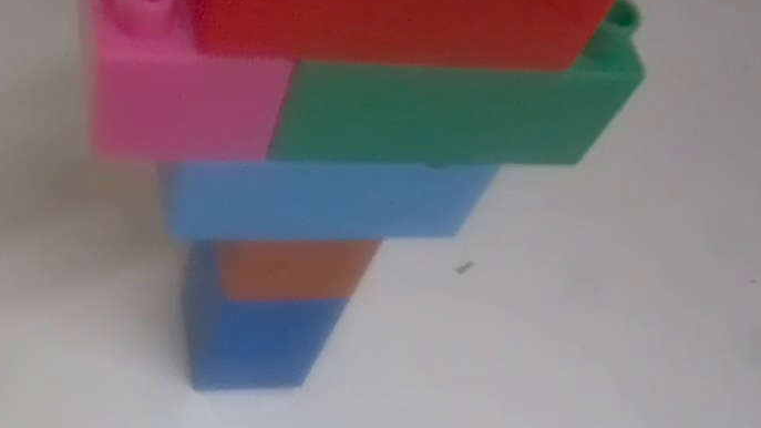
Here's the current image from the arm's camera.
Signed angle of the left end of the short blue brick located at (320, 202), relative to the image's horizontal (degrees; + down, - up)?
0

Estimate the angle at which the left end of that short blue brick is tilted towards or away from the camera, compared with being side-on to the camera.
25 degrees towards

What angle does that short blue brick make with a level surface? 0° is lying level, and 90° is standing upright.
2 degrees

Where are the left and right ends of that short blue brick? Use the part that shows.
(160, 203) and (493, 202)

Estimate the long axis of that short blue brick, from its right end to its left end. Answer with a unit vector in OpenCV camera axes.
[-0.88, -0.04, -0.47]

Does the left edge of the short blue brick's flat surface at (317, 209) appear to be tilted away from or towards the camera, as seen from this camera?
towards

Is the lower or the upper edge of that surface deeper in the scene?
lower

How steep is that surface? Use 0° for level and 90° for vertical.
88 degrees

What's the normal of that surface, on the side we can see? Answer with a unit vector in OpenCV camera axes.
[0.29, 0.75, -0.60]

